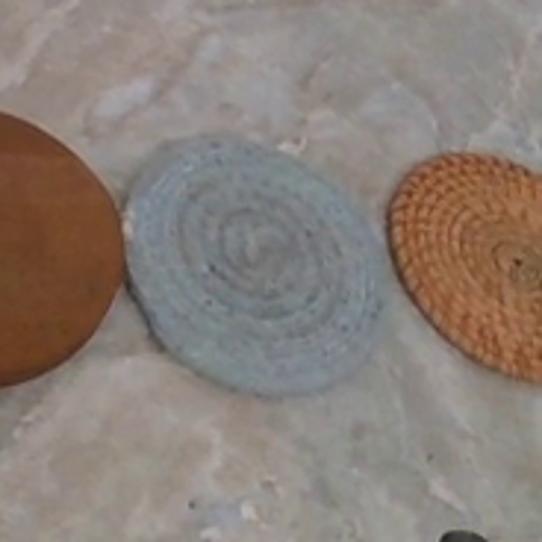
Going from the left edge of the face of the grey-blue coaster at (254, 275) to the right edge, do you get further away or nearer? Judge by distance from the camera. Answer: Further away
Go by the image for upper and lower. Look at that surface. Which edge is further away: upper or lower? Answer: The upper edge
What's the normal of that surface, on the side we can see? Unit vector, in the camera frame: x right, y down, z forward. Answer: [0.38, -0.53, -0.76]
